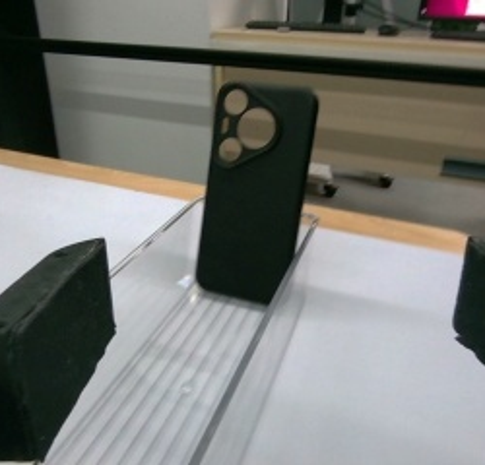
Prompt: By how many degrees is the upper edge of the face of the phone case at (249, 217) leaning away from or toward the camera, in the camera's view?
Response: Toward the camera by 6°

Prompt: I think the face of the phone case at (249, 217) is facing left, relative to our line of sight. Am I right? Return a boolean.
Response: True

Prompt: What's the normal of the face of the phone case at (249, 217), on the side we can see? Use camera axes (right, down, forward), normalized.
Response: [-0.30, 0.14, -0.94]

